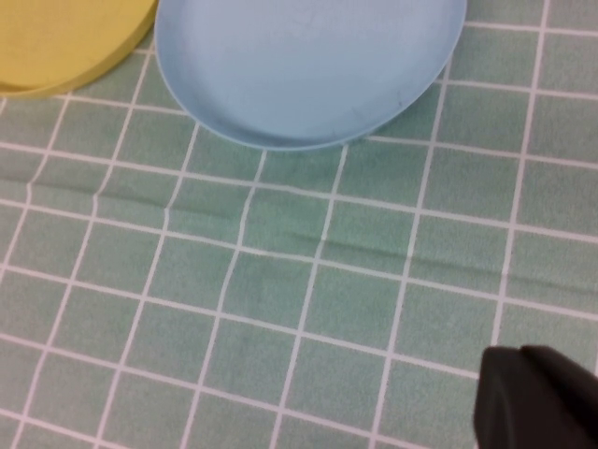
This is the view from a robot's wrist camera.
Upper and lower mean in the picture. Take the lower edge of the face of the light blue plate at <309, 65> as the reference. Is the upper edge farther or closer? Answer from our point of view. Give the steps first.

Normal (right, down, forward): (-0.19, -0.29, -0.94)
Result: Farther.

